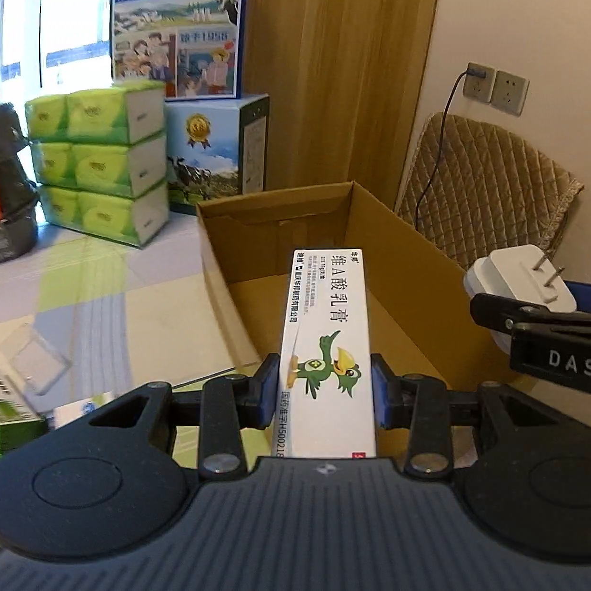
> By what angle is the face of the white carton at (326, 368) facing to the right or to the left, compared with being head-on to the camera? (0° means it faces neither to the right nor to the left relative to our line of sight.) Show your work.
Normal (right, down, forward): (-0.11, -0.70, -0.70)
Result: 3° left
